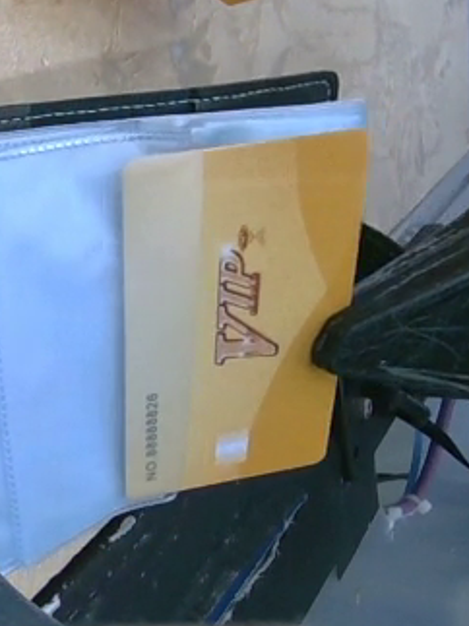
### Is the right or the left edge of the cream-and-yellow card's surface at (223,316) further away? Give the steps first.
Normal (right, down, forward): [0.51, 0.40, -0.77]
Result: right

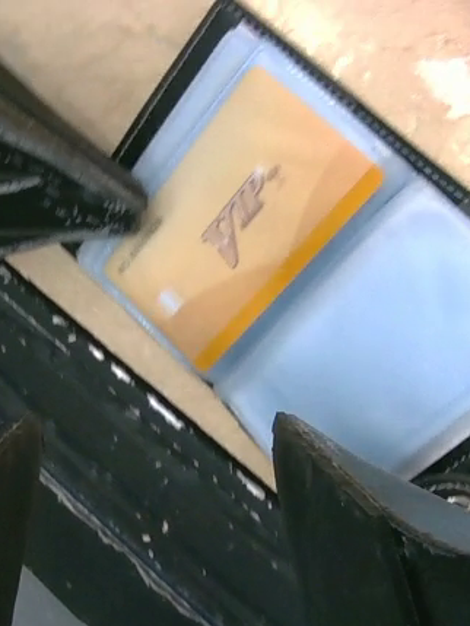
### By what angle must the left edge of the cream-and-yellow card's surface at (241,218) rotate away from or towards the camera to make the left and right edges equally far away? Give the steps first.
Normal (right, down, forward): [-0.35, 0.05, -0.93]
Result: turn it 20° towards the camera

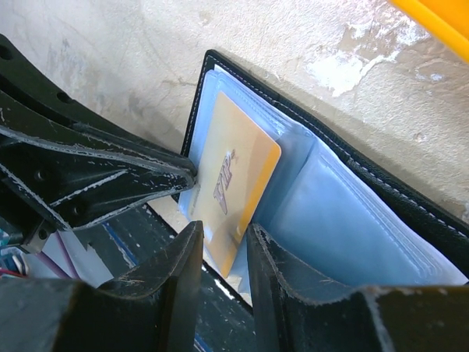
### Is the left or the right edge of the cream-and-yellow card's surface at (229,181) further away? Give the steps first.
Normal (right, down, forward): [-0.80, 0.09, -0.59]
Result: left

